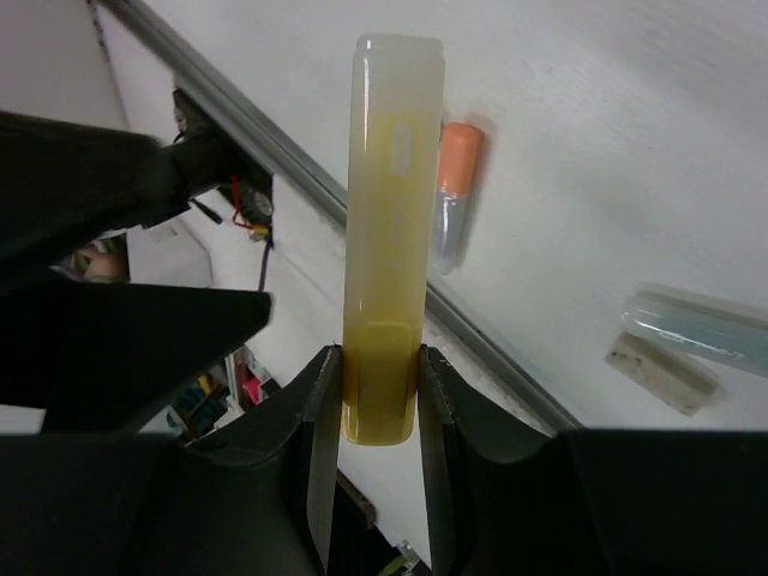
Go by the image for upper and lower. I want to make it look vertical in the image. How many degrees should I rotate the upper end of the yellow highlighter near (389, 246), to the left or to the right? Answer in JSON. {"turn": "left", "degrees": 3}
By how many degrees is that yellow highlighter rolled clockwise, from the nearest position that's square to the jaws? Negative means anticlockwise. 4
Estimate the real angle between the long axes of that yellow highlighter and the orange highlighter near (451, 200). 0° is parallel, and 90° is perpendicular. 29°.
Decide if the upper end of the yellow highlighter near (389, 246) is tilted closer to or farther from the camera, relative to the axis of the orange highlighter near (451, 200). Farther.
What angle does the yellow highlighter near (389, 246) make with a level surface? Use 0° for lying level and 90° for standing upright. 19°.
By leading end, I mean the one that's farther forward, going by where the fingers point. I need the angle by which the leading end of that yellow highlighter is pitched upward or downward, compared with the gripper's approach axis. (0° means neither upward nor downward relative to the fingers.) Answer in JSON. {"direction": "up", "degrees": 59}
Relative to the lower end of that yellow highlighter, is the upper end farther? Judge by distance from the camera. No.
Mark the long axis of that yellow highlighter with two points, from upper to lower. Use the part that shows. (400, 35) and (378, 444)
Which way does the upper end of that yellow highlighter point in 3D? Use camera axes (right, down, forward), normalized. [0.05, -0.95, -0.31]
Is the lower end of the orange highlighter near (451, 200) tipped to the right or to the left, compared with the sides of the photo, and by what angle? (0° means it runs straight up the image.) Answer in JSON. {"direction": "left", "degrees": 8}
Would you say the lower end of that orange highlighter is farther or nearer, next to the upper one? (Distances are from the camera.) Farther.
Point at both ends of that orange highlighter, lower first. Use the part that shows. (441, 273) and (462, 123)
